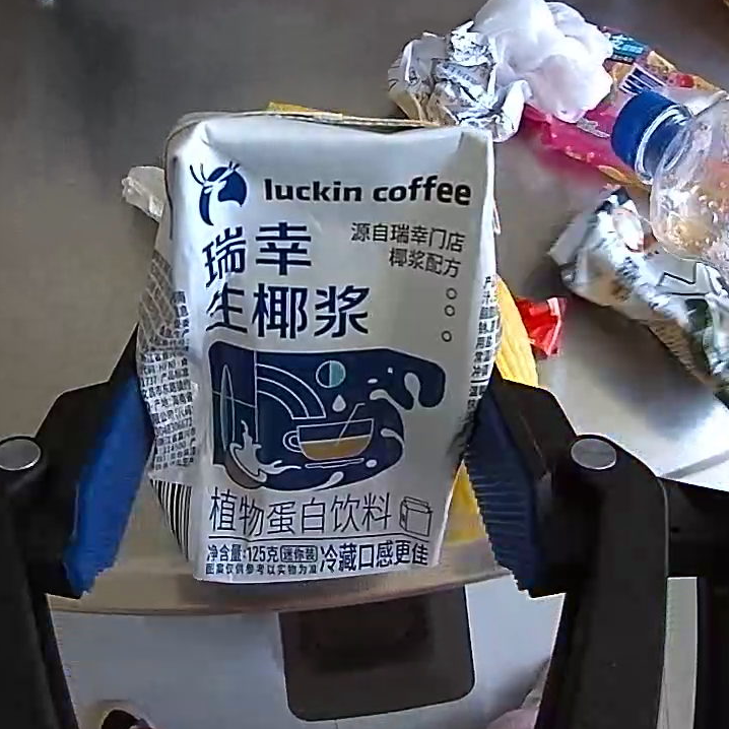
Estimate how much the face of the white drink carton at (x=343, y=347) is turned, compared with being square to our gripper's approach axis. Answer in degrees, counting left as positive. 3
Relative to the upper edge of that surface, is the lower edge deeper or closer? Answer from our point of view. Deeper
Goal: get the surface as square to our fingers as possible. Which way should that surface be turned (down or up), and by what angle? Turn it 4° down
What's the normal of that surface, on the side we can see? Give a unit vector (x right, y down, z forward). x=0.04, y=0.47, z=-0.88
